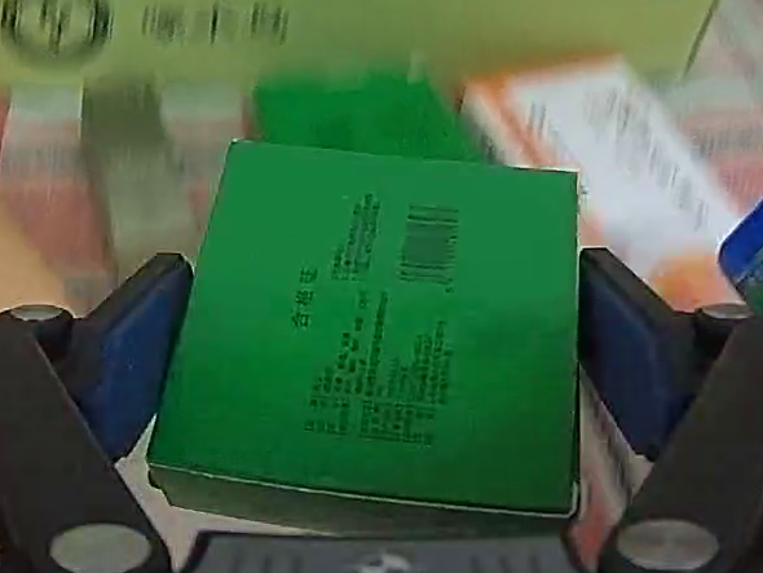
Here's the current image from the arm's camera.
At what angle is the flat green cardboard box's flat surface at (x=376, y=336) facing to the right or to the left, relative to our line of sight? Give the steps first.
Normal (right, down, forward): [0.00, -0.47, -0.88]
Result: to the left by 1 degree
